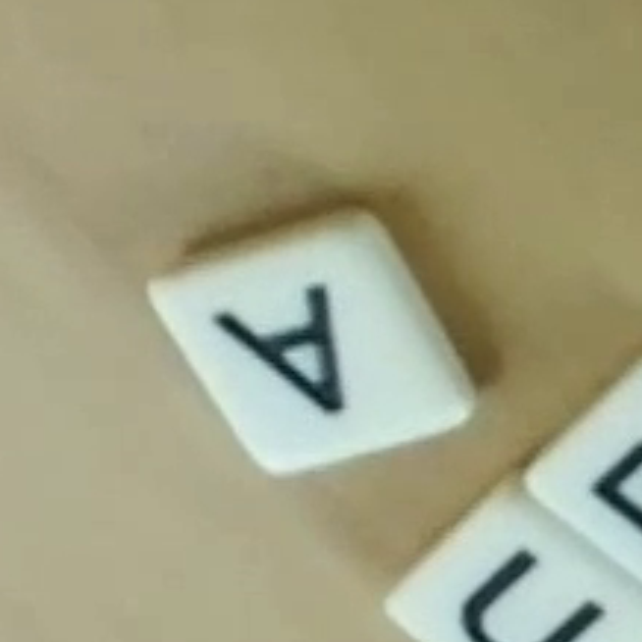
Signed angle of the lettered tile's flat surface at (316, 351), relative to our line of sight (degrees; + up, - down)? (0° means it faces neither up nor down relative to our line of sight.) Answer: -31
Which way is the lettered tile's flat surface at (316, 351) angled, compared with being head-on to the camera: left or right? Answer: Left.
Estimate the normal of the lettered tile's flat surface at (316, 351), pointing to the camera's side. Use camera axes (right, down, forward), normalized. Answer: (-0.35, 0.46, -0.81)
